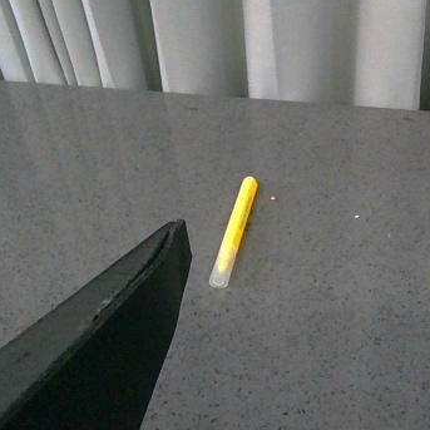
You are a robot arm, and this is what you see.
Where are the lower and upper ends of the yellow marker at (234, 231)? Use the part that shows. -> (217, 287) and (251, 177)
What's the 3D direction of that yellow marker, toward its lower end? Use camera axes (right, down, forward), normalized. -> x=-0.24, y=0.69, z=-0.68
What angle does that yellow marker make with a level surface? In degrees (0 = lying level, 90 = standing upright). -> 4°
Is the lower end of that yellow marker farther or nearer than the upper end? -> nearer
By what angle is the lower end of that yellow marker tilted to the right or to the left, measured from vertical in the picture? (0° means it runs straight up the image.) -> 17° to the left
